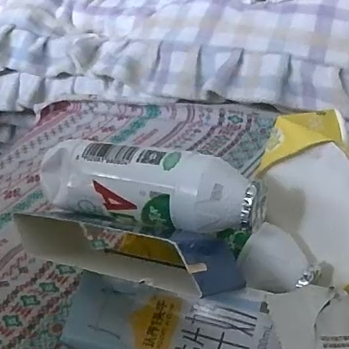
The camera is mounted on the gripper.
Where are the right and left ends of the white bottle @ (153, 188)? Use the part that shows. (264, 212) and (40, 170)
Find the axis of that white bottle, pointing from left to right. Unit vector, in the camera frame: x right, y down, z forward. x=0.91, y=0.17, z=-0.39
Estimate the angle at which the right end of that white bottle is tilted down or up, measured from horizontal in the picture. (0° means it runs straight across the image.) down by 11°
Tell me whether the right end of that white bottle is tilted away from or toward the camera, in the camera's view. toward
